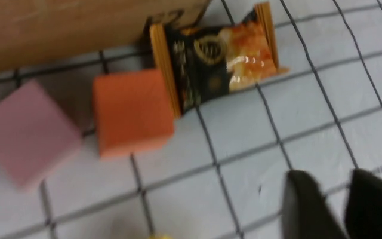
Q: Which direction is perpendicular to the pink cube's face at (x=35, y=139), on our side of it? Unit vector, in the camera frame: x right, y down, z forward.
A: [0.45, 0.29, -0.85]
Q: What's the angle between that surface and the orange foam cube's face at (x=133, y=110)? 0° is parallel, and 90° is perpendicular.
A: 33 degrees.
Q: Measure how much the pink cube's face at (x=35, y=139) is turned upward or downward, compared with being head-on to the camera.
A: Downward by 20 degrees.
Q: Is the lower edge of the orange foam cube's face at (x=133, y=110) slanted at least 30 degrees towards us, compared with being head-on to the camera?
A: No.
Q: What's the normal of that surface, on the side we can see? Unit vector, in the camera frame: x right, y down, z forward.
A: [0.27, -0.24, -0.93]
